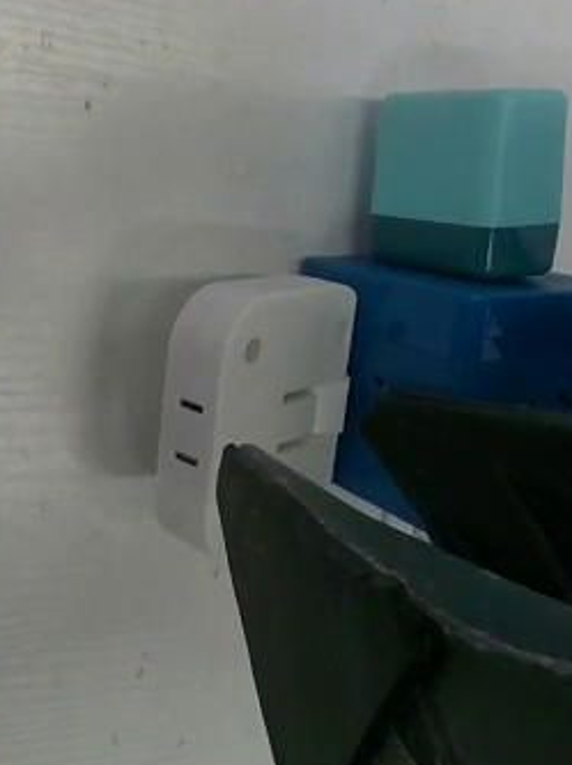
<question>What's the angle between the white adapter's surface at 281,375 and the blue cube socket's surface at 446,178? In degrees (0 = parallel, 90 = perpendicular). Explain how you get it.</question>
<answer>Normal (right, down, forward): (0.75, 0.22, -0.62)
Other normal: (-0.72, 0.06, -0.69)
Result: 84 degrees.</answer>
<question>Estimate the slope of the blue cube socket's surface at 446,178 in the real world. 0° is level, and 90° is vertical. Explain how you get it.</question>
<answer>Normal (right, down, forward): (-0.72, 0.06, -0.69)
Up: (0.62, 0.26, -0.74)
Result: 85 degrees.</answer>
